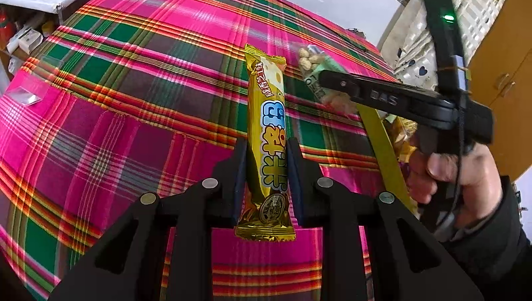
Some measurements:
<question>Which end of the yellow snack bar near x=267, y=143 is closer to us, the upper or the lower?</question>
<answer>lower</answer>
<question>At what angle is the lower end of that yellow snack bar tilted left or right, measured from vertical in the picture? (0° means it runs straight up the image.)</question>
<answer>1° right</answer>
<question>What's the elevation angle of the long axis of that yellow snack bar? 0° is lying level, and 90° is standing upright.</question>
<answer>11°</answer>
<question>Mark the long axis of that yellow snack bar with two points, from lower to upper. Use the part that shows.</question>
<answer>x=269, y=242 and x=265, y=43</answer>
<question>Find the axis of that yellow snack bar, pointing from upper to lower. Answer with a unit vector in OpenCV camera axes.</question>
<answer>(0.01, 0.96, -0.28)</answer>
